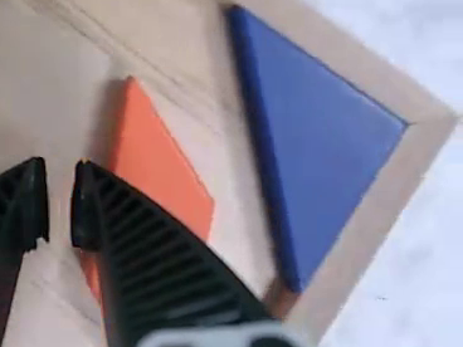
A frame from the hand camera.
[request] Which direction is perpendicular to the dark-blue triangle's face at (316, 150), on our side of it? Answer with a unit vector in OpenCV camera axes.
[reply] (0.41, 0.05, -0.91)
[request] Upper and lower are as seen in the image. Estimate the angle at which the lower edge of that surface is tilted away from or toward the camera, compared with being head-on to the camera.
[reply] away by 1 degree
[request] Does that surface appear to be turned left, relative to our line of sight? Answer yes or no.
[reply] no
